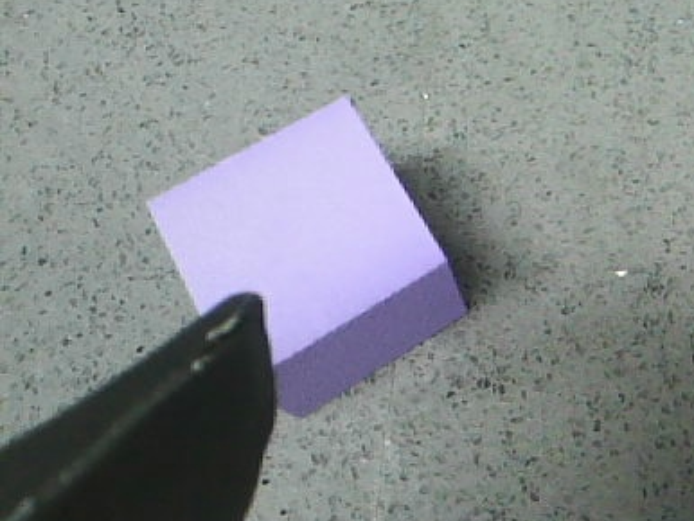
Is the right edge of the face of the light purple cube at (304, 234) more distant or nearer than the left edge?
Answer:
nearer
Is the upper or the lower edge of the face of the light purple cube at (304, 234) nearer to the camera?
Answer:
the lower edge
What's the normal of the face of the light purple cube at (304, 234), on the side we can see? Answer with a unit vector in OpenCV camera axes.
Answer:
x=-0.20, y=-0.27, z=-0.94
